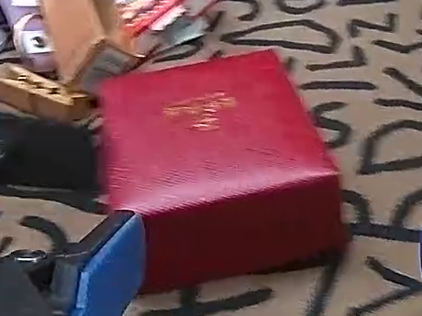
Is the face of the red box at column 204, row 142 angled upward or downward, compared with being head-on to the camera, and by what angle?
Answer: 52 degrees up
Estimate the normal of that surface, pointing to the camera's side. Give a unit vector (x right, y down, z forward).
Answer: (-0.13, -0.77, -0.63)
